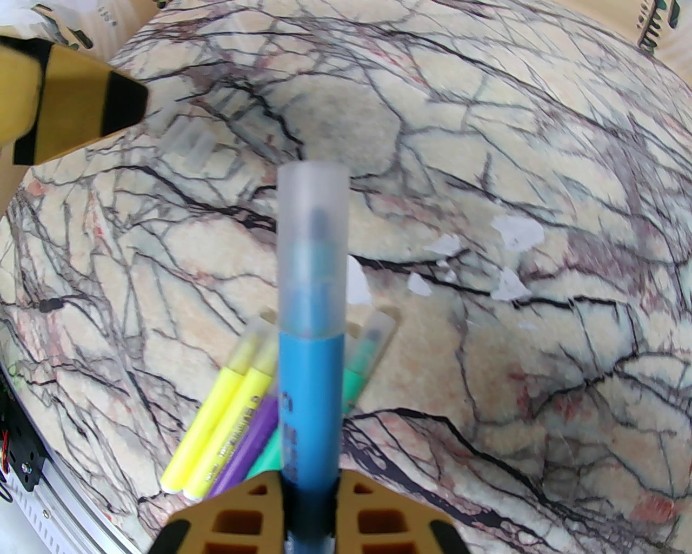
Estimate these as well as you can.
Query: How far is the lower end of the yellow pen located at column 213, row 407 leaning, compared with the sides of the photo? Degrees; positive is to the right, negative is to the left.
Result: -29
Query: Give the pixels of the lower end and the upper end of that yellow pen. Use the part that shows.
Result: column 166, row 492 and column 263, row 319
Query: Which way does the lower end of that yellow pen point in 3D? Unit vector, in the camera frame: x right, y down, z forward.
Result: x=-0.47, y=0.85, z=-0.23
